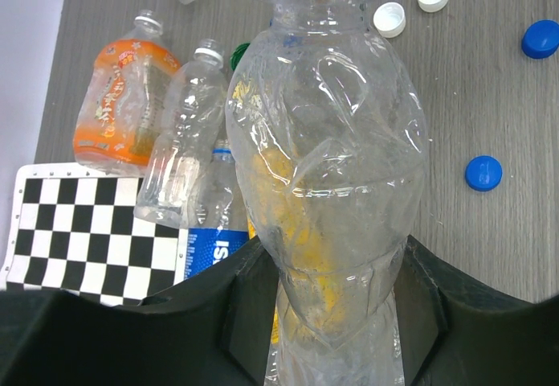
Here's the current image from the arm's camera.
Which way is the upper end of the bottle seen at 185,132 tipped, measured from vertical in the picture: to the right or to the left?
right
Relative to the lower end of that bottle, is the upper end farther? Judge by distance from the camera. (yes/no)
yes
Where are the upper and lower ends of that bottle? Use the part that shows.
215,41 and 156,223
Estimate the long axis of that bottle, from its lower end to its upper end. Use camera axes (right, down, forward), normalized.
x=0.25, y=-0.96, z=0.12
